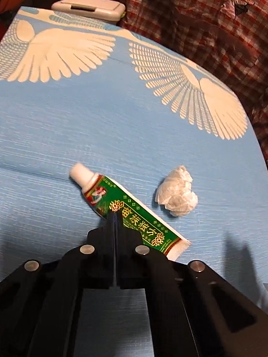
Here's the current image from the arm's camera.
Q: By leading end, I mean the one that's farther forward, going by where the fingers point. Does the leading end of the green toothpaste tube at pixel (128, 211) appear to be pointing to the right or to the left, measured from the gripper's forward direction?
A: left
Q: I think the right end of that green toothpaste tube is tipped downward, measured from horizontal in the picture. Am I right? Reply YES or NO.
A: YES
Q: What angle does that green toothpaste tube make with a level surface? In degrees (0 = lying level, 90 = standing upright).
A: 3 deg
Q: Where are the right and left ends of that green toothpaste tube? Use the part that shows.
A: (184, 252) and (73, 167)
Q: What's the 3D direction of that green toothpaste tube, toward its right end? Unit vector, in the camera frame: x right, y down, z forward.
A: (0.79, 0.61, 0.00)
